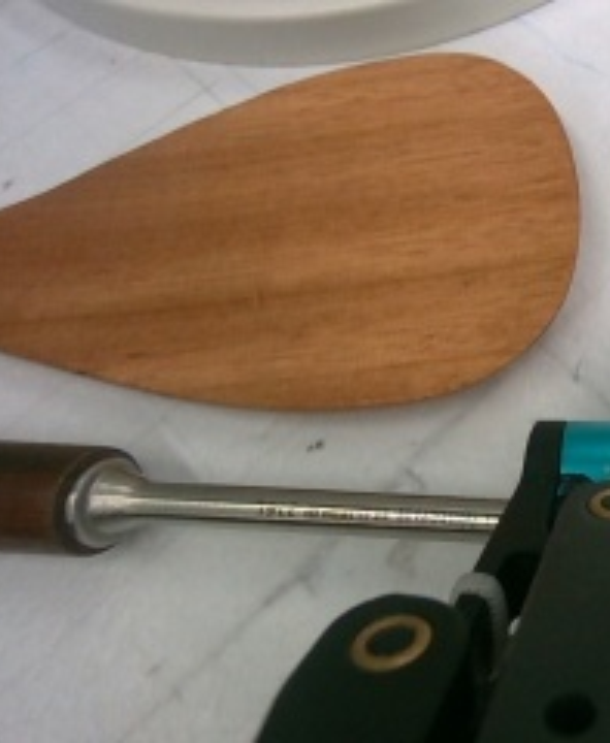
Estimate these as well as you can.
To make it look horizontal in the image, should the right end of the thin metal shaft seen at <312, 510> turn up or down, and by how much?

turn it up by 3°

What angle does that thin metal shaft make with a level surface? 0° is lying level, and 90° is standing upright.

2°

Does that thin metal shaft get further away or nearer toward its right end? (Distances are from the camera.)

nearer

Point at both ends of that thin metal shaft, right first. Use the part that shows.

<501, 520> and <74, 497>

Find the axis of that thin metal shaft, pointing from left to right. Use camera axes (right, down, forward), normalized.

x=0.88, y=0.04, z=-0.47

